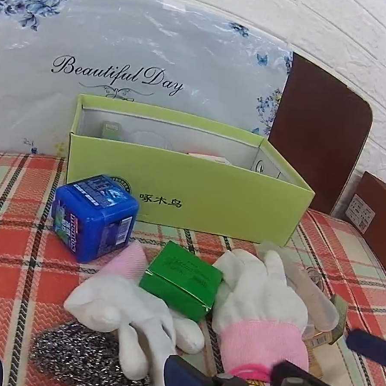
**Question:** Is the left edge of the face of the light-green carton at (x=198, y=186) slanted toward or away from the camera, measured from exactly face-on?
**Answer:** toward

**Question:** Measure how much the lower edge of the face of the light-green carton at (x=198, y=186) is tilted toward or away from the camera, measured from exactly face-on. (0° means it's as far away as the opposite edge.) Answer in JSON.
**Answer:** {"direction": "away", "degrees": 33}

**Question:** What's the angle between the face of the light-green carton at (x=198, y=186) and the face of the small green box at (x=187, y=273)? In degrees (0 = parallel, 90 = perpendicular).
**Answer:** 84 degrees

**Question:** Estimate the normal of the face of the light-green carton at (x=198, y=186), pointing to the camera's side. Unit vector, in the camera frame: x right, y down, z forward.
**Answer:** (0.20, 0.55, -0.81)

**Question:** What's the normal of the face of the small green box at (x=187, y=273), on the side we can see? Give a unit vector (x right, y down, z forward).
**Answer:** (0.42, -0.84, -0.34)

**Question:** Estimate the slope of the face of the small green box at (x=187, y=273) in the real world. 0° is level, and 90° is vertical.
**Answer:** 8 degrees

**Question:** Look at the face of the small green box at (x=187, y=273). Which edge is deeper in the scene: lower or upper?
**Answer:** upper

